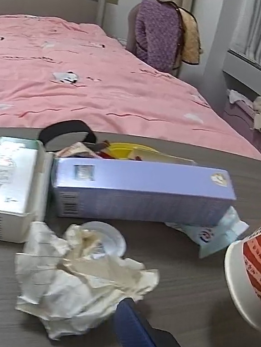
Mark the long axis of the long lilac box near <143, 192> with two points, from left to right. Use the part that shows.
<50, 186> and <235, 203>

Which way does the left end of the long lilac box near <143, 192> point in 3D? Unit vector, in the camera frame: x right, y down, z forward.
[-0.99, -0.07, -0.14]

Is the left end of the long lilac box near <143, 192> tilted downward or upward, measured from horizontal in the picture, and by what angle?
5° up

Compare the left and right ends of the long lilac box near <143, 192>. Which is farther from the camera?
right

